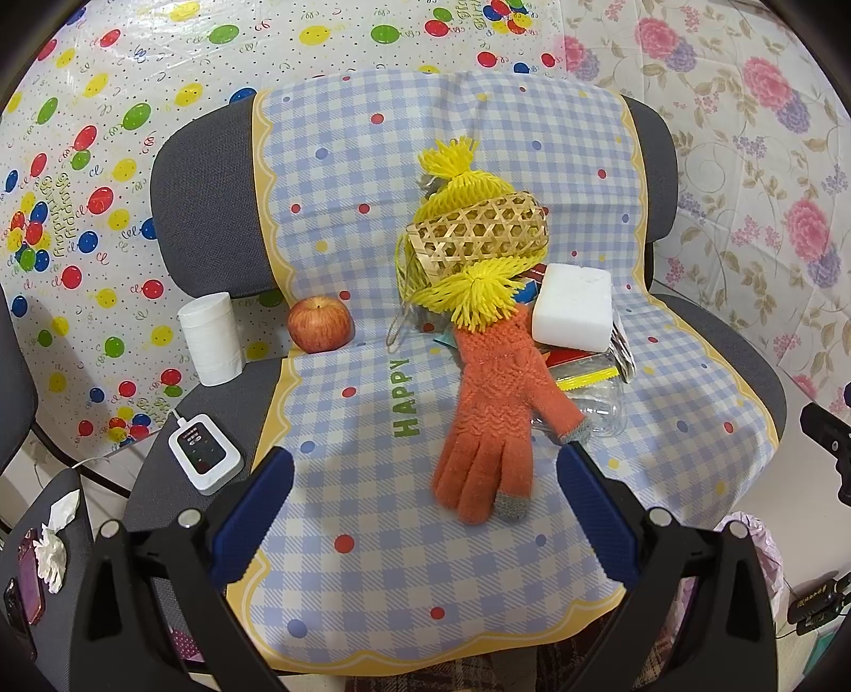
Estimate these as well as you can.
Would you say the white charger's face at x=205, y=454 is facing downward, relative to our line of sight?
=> no
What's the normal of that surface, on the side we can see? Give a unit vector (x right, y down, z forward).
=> (0.03, -0.83, -0.56)
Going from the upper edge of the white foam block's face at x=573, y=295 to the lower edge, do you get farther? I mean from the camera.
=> no
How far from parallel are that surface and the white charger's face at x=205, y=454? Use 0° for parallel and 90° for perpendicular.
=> 12 degrees
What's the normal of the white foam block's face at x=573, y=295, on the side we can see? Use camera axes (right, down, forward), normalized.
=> (-0.16, -0.75, -0.64)
